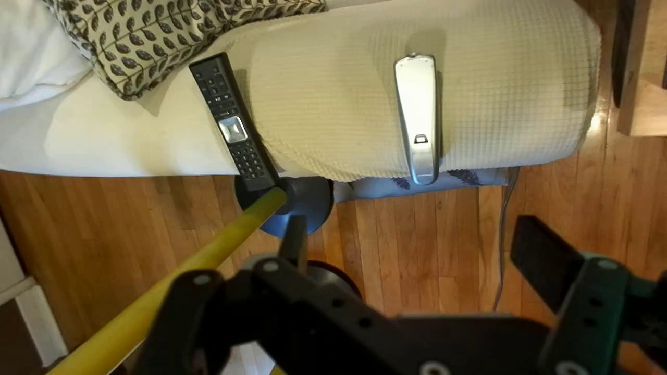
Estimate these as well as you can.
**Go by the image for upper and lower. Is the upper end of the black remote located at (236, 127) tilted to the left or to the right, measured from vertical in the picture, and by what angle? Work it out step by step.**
Ends: upper (206, 58); lower (264, 190)
Result: To the left by 23°

